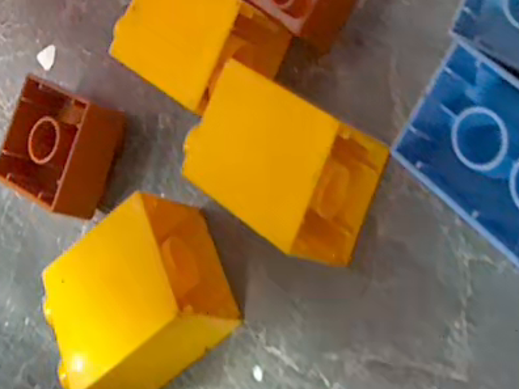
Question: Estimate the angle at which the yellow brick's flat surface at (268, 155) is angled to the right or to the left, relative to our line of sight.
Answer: Left by 30°.

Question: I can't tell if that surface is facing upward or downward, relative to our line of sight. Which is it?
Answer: Up.

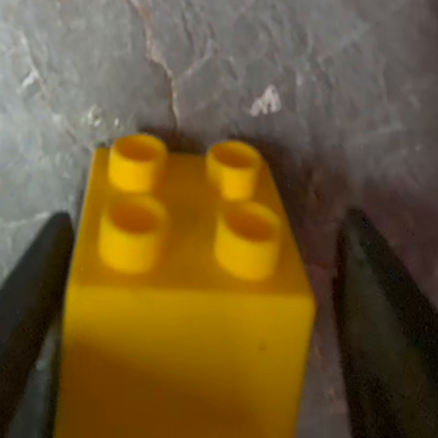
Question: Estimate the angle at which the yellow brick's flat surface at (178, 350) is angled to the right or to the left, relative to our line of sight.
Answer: Right by 3°.

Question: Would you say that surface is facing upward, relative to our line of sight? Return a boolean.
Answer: False

